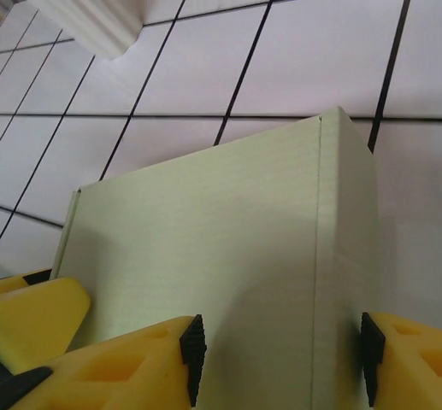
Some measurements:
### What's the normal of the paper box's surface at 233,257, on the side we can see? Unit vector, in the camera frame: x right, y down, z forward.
[-0.65, -0.31, -0.69]

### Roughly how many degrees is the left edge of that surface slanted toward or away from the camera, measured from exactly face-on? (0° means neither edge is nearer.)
Away by 40°

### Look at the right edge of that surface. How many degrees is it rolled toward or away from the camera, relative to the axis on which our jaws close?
Toward by 31°

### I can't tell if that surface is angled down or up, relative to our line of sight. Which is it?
Up

